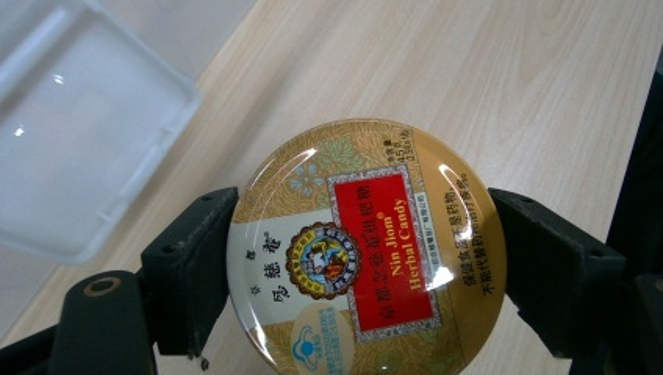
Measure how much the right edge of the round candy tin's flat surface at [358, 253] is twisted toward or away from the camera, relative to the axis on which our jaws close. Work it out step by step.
Normal (right, down, forward): x=0.03, y=-0.11, z=-0.99
Line between the fingertips: x=1.00, y=0.01, z=0.00
Result: 2 degrees away.

